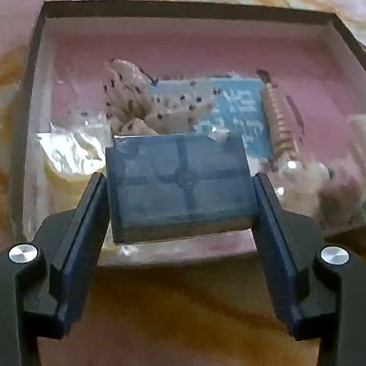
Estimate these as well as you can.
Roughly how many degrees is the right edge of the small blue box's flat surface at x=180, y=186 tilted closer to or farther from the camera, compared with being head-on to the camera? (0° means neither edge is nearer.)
Farther by 10°.
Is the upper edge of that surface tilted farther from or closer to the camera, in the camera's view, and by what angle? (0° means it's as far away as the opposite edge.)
Farther by 19°.
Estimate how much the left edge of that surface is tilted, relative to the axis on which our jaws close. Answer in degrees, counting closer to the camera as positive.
8
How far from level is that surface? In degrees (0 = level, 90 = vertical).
9°.
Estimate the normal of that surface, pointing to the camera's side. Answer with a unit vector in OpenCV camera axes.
(0.16, -0.32, -0.93)
